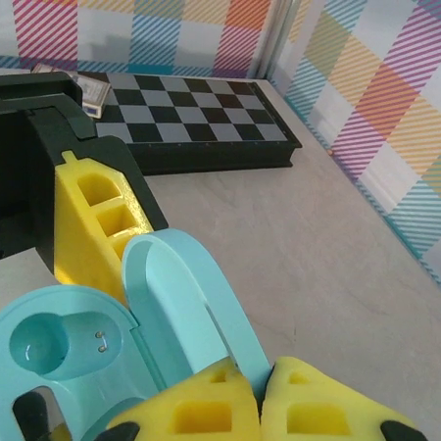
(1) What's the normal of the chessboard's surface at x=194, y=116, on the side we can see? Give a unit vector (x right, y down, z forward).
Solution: [0.26, -0.65, -0.71]
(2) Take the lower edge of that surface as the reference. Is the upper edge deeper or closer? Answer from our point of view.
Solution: deeper
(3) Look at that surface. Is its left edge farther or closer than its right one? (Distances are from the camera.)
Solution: closer
